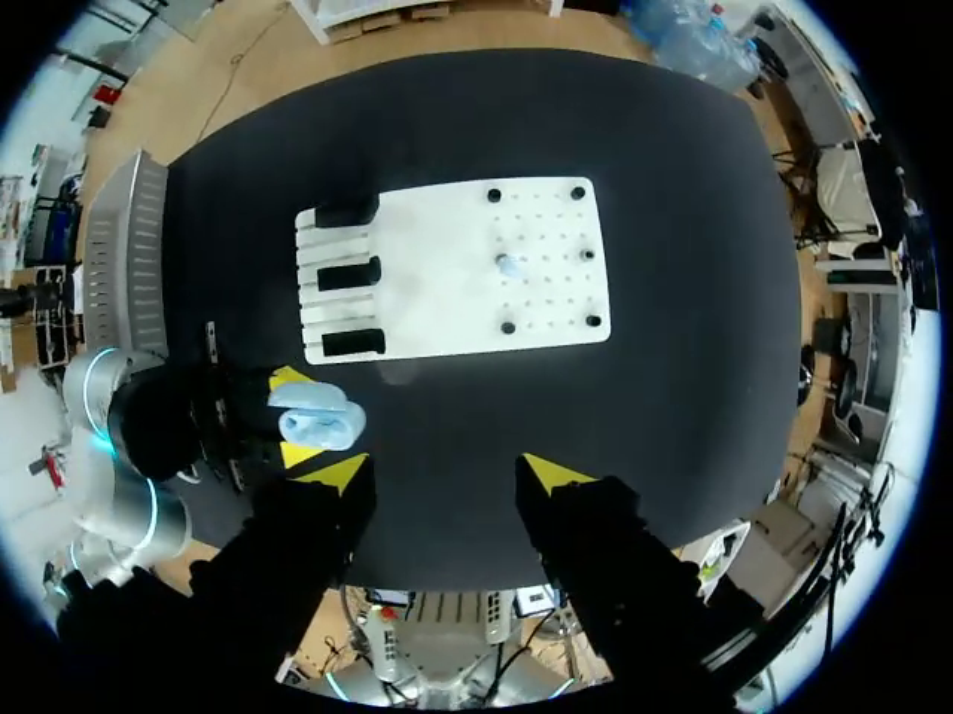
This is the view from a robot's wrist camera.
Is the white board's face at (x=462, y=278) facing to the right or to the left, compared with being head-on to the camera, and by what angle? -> 3° to the left
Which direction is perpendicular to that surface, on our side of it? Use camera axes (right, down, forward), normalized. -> (0.00, 0.17, -0.99)
